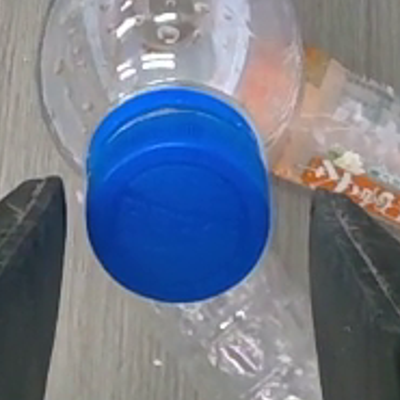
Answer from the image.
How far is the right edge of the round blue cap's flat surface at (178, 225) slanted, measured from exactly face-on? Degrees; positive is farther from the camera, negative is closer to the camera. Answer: 3
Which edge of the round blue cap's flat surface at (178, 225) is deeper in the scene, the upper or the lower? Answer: The lower edge.
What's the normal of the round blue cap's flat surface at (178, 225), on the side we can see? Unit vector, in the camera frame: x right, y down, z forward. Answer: x=0.08, y=0.36, z=-0.93
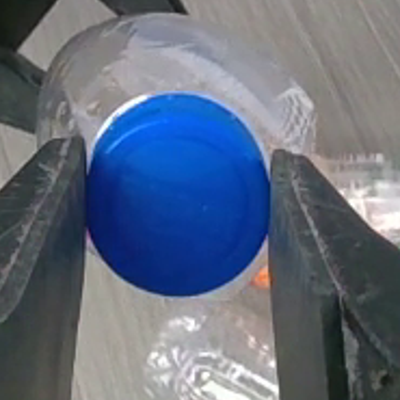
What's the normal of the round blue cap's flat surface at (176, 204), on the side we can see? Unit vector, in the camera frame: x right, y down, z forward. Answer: x=0.07, y=0.30, z=-0.95
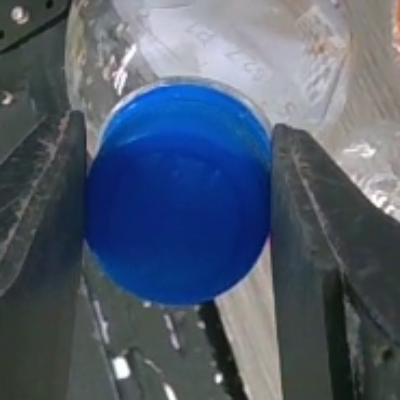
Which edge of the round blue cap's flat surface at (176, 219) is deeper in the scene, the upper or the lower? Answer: The lower edge.
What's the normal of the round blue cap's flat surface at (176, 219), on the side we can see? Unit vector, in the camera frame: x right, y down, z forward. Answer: x=-0.06, y=0.33, z=-0.94
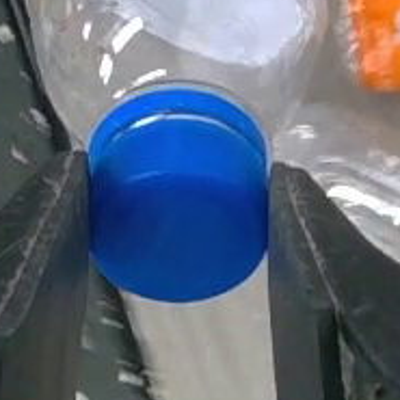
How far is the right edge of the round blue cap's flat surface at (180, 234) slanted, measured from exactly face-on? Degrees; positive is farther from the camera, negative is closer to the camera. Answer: 3
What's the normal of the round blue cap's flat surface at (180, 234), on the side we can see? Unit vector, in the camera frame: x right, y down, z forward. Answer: x=0.06, y=0.62, z=-0.78
